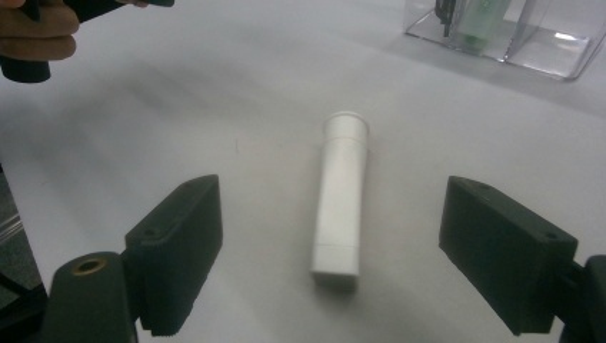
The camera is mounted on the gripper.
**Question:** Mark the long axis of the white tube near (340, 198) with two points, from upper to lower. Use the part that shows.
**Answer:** (349, 113) and (331, 287)

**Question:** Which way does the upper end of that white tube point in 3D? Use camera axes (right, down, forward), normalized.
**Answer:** x=0.16, y=-0.79, z=0.59

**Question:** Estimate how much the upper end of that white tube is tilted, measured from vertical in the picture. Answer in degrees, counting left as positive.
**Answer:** -6

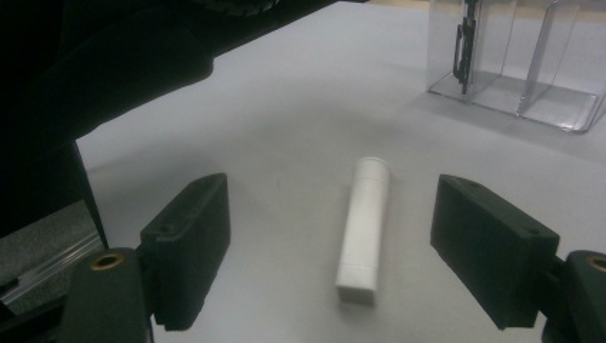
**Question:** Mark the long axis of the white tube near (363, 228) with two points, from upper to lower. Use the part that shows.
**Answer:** (373, 157) and (352, 303)

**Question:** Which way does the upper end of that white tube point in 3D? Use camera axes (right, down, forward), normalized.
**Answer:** x=0.25, y=-0.69, z=0.68

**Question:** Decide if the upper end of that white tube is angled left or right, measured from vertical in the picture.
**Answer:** right

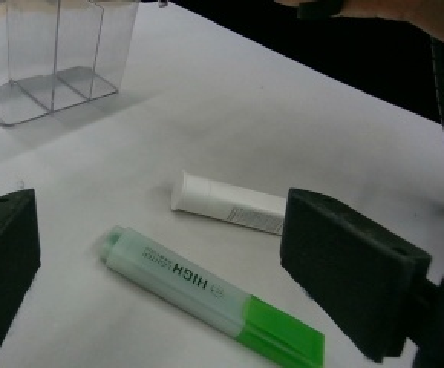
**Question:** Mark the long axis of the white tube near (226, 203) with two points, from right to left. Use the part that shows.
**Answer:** (285, 217) and (172, 190)

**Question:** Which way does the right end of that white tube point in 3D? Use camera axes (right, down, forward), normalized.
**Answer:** x=0.91, y=0.23, z=0.35

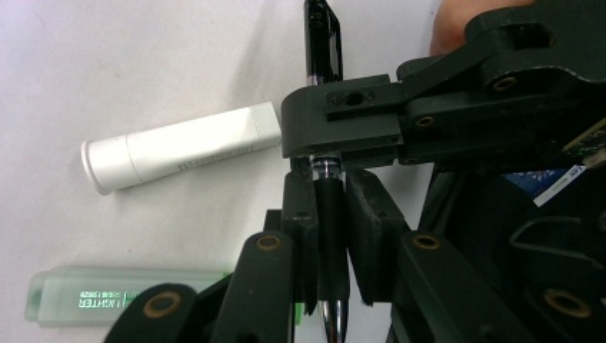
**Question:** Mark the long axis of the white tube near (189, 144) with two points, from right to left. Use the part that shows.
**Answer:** (276, 120) and (86, 173)

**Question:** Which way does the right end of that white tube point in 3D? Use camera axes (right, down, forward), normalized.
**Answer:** x=0.92, y=-0.30, z=0.24

